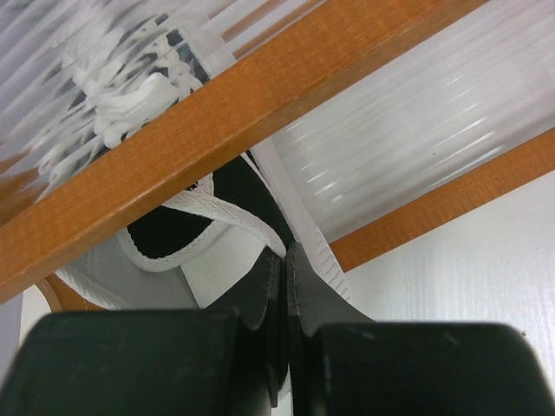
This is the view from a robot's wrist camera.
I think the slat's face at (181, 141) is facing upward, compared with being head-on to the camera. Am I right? Yes
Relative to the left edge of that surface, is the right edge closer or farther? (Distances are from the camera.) Closer
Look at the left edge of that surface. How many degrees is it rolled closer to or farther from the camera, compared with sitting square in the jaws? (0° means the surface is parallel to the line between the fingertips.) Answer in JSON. {"direction": "farther", "degrees": 16}
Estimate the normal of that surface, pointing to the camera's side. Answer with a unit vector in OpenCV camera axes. x=-0.30, y=-0.12, z=-0.94
